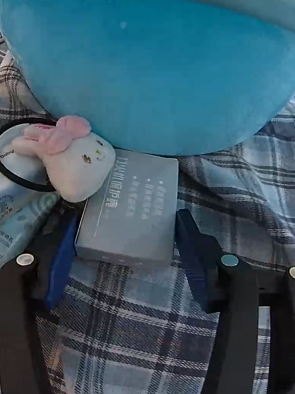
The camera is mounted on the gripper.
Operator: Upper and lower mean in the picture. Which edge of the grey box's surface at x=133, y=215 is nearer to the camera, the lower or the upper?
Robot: lower
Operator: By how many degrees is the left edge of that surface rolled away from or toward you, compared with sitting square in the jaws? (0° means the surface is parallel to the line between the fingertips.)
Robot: toward by 6°
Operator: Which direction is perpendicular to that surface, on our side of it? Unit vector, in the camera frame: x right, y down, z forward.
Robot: x=0.18, y=-0.46, z=-0.87
